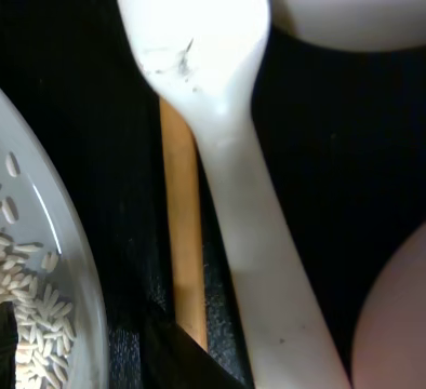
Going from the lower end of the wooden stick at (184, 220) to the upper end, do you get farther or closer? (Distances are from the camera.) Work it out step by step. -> Ends: upper (174, 97); lower (193, 349)
Axis, lower to upper (right, down, forward): [-0.06, -0.98, -0.20]
Result: Closer.
